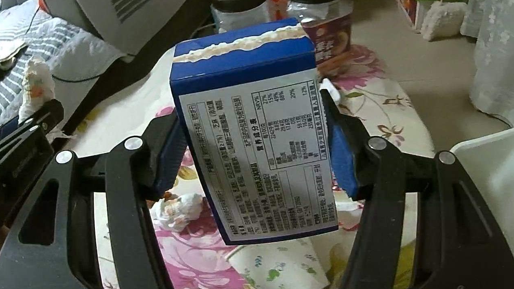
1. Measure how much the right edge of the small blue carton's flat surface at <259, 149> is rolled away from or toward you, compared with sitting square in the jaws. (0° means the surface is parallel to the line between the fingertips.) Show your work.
Normal (right, down, forward): [-0.01, 0.44, -0.90]
Line between the fingertips: [1.00, 0.00, 0.00]
Result: 0°
